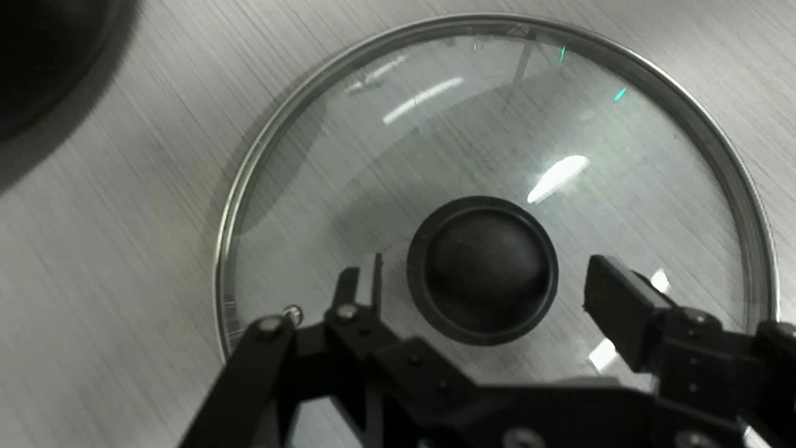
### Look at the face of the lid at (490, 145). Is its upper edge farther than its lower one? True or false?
true

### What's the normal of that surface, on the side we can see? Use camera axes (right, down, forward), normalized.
(-0.13, -0.12, -0.98)

